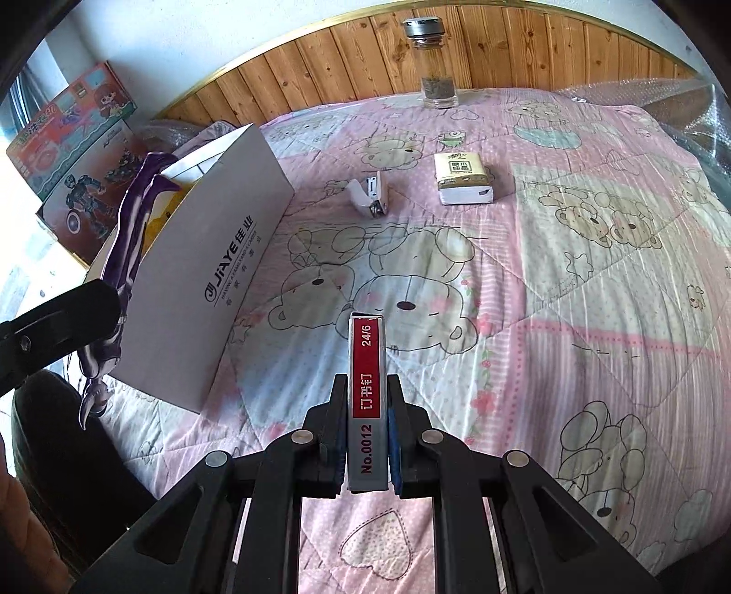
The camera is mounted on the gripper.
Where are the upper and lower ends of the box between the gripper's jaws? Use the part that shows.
(366, 314) and (368, 491)

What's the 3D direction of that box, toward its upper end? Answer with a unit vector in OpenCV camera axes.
(-0.01, -0.88, 0.48)

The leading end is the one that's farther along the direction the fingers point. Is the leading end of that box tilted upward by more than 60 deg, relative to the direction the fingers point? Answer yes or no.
No.

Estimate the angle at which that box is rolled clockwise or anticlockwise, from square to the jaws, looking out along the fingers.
Anticlockwise by 1 deg.

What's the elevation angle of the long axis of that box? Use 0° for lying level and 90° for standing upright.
5 deg.

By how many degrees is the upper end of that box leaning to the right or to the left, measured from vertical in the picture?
Left by 1 deg.

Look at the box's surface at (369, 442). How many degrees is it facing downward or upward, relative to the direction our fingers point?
Up by 39 deg.

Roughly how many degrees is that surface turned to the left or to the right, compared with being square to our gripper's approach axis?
Right by 1 deg.

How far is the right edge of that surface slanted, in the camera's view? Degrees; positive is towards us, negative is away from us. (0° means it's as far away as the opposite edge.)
-2

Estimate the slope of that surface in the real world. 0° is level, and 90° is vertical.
19 deg.

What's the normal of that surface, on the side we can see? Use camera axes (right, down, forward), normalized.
(0.02, -0.44, -0.90)

